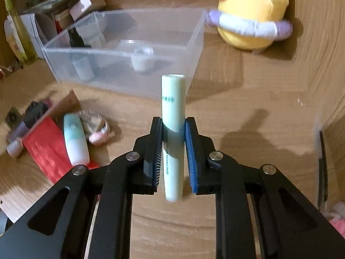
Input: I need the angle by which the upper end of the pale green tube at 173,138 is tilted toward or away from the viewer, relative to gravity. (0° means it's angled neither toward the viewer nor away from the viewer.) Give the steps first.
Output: Ends: upper 172,74; lower 174,201
Axis, lower to upper (right, down, forward): x=-0.01, y=-0.87, z=-0.49
Up: x=-0.09, y=-0.56, z=-0.82
Result: Away from the viewer by 26°.
